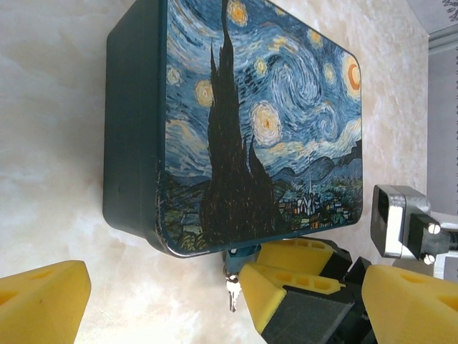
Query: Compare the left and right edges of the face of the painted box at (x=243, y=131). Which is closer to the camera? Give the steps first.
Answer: Normal (right, down, forward): (0.64, -0.03, -0.76)
Result: Left.
